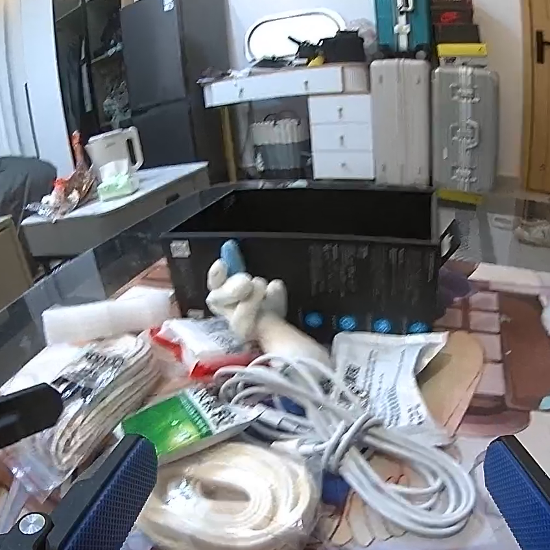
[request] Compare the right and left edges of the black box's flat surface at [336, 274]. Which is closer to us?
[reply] The right edge
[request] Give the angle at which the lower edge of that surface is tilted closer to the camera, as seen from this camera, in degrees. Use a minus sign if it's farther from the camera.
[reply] -27
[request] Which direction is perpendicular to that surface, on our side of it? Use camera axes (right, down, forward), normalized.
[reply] (-0.31, 0.44, -0.84)
